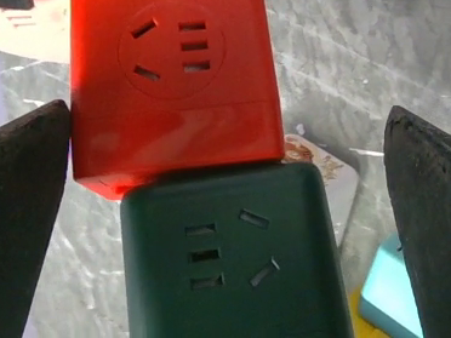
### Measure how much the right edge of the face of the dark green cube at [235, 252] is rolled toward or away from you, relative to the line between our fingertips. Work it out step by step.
Normal (right, down, forward): (-0.02, -0.07, -1.00)
Line between the fingertips: (1.00, 0.02, -0.04)
Result: Away by 1°.

